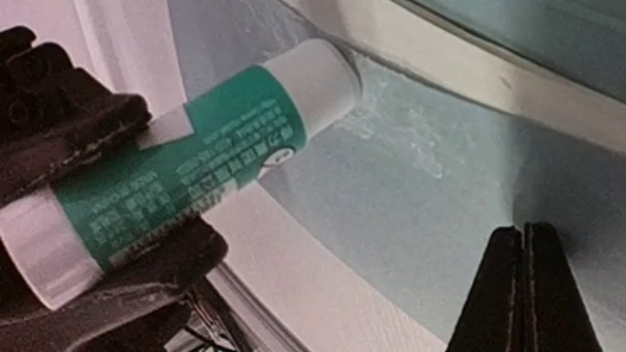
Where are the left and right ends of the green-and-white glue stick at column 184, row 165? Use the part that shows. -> column 20, row 273 and column 346, row 59
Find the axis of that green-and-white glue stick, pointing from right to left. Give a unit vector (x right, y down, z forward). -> [-0.71, 0.56, -0.42]
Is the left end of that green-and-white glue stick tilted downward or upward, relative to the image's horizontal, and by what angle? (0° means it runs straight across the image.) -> 33° downward.
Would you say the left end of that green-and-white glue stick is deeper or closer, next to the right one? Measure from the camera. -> Closer.
